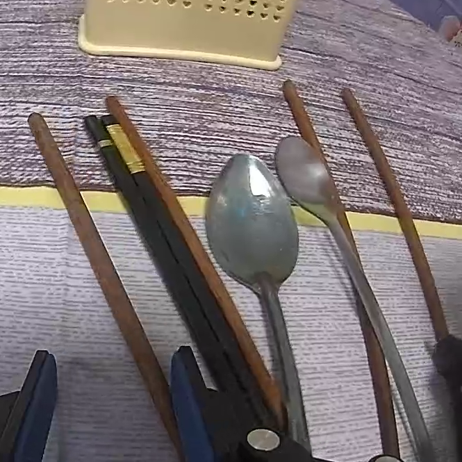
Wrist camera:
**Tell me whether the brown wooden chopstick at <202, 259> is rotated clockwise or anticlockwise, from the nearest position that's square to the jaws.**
Anticlockwise

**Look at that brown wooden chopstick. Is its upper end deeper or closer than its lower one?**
Deeper

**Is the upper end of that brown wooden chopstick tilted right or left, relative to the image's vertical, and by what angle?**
28° left

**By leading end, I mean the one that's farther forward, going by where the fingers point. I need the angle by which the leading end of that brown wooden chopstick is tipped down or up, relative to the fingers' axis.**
42° up

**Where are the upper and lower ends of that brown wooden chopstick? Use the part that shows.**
<109, 95> and <286, 427>

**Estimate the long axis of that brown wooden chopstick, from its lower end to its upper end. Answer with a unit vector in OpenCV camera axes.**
[-0.47, -0.77, 0.43]

